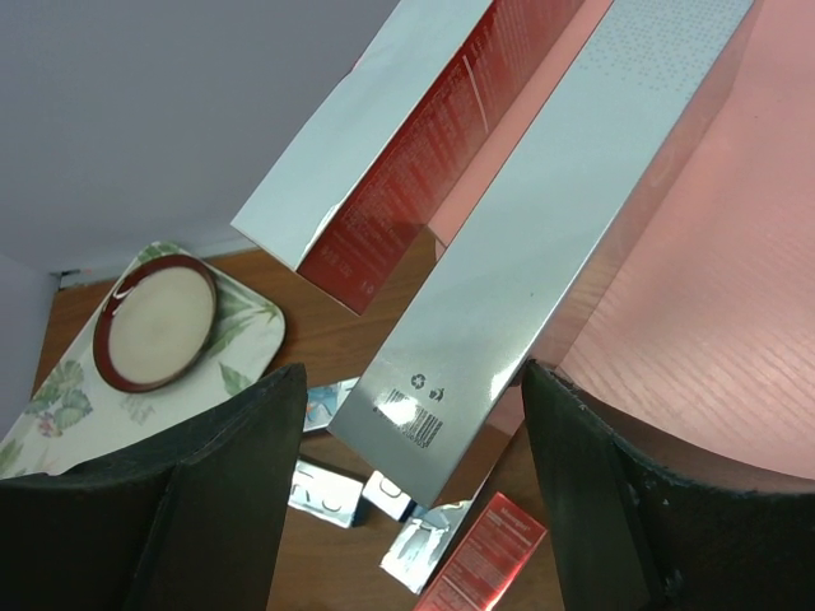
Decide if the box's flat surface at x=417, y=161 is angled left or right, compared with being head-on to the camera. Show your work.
Normal (right, down, forward): (0.72, 0.49, -0.49)
Result: Right.

